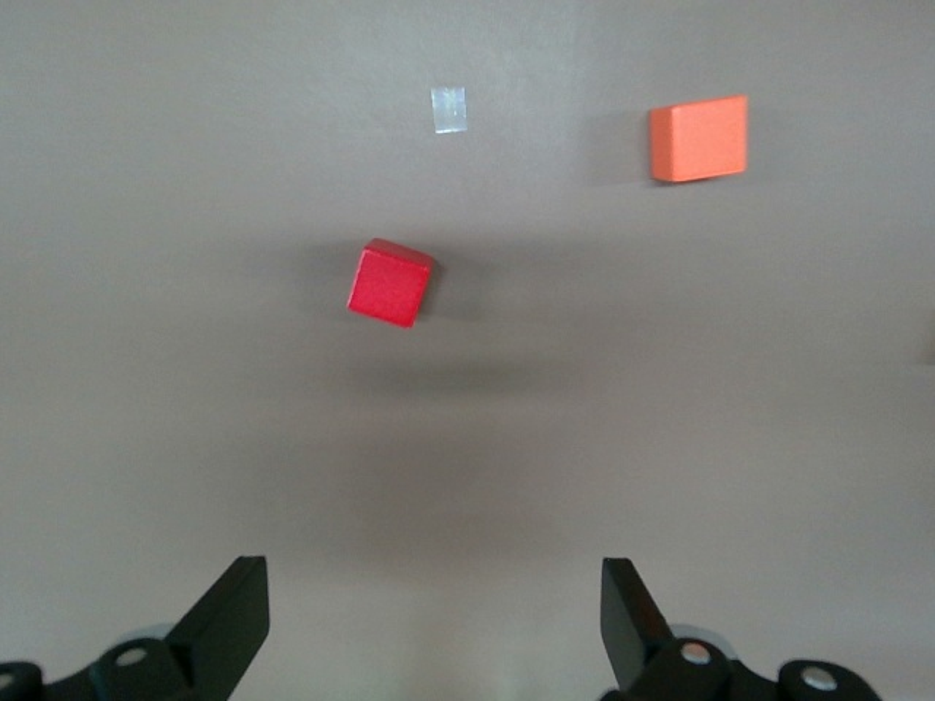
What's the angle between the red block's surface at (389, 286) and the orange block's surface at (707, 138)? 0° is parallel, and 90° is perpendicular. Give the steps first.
Normal (right, down, forward): x=0.07, y=0.35, z=-0.93
Other normal: x=0.03, y=0.35, z=-0.94
Result: 3 degrees
